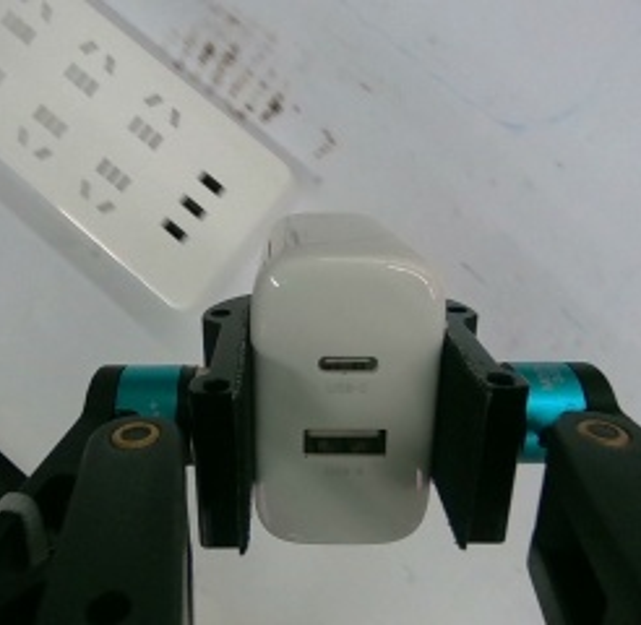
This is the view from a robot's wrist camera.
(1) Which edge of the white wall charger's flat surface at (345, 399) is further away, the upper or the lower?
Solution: Lower
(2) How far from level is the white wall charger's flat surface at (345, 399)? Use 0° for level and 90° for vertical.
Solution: 15°
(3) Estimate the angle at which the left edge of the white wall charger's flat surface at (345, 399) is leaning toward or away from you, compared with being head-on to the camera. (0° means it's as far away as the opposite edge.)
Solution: 7° toward
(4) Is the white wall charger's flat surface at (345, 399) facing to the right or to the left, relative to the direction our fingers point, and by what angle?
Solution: 1° left
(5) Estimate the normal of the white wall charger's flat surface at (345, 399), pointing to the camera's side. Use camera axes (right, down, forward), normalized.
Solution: x=0.07, y=0.26, z=-0.96
